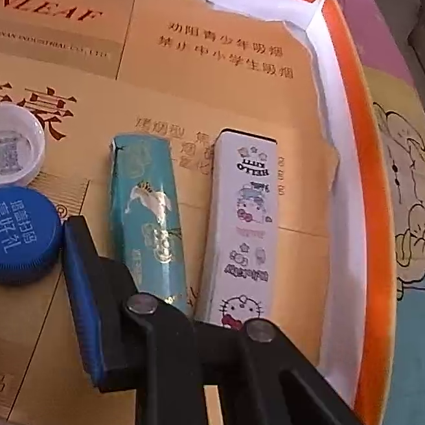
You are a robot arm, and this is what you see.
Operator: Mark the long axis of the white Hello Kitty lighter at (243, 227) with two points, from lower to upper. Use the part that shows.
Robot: (234, 326) and (243, 128)
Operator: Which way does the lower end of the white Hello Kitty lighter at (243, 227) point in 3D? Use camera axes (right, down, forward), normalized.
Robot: (-0.04, 0.92, -0.39)
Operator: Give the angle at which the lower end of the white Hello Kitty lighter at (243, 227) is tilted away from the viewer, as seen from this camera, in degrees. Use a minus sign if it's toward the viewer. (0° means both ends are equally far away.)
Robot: -22
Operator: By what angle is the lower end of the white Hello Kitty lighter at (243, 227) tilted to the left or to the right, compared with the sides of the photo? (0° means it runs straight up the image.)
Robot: To the left by 2°.
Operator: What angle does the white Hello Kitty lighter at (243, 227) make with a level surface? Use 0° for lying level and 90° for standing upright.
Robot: 3°.
